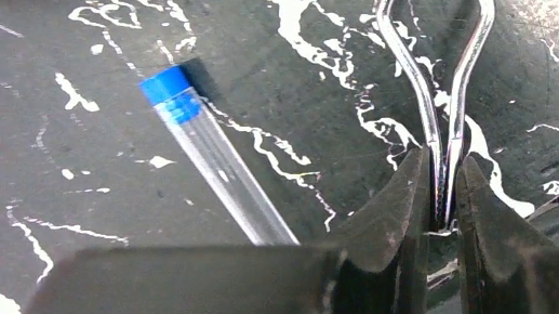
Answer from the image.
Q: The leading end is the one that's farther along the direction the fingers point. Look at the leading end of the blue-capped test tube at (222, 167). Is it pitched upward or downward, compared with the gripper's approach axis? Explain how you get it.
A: Ends: upper (155, 74); lower (284, 254)
Axis, lower to upper (right, down, forward): (-0.51, -0.81, -0.29)
Fingers: (0.21, -0.83, 0.52)
Result: upward
